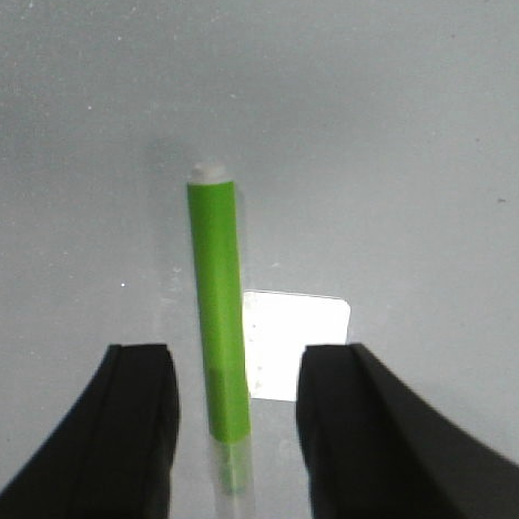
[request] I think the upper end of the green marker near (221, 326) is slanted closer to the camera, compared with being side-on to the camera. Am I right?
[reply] Yes
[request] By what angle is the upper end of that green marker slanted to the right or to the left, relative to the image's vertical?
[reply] 5° left
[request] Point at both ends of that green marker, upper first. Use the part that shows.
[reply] (207, 164) and (237, 507)
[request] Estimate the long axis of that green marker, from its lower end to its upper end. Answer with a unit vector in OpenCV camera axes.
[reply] [-0.06, -0.94, -0.34]
